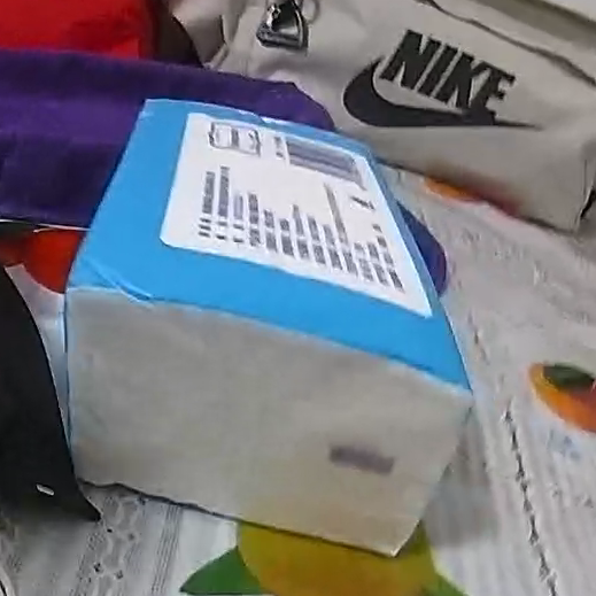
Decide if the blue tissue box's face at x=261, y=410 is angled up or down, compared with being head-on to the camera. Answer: Down.
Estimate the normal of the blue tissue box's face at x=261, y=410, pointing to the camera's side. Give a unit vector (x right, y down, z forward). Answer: (0.04, 0.47, -0.88)
